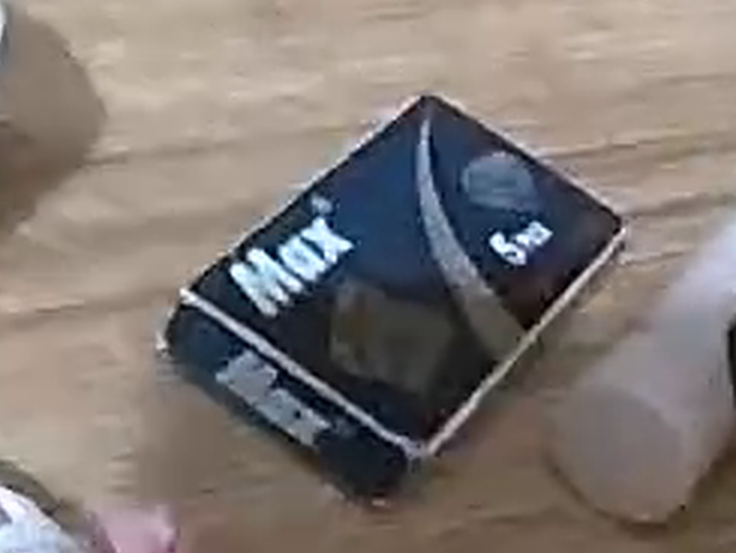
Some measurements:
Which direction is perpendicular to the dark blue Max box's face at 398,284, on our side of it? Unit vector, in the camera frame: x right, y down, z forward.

x=0.31, y=-0.68, z=-0.66

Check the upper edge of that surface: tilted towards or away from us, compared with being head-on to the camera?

away from us

